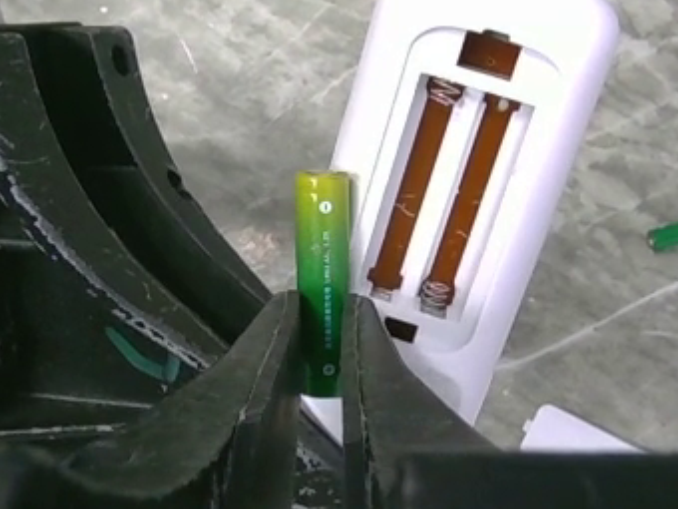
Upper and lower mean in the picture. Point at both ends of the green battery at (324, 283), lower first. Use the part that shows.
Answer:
(319, 396) and (328, 172)
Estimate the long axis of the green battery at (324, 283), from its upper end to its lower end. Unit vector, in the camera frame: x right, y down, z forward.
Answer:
[-0.04, 0.97, 0.25]
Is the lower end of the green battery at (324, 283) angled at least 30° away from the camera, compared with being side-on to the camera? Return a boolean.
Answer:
false
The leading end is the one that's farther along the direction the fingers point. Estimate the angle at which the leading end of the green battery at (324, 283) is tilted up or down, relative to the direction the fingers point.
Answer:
51° up
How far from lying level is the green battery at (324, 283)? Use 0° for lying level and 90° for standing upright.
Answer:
8°
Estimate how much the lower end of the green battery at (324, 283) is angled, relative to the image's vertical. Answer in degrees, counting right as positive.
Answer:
-2
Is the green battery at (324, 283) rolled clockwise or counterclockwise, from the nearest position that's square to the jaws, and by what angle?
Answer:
4° clockwise
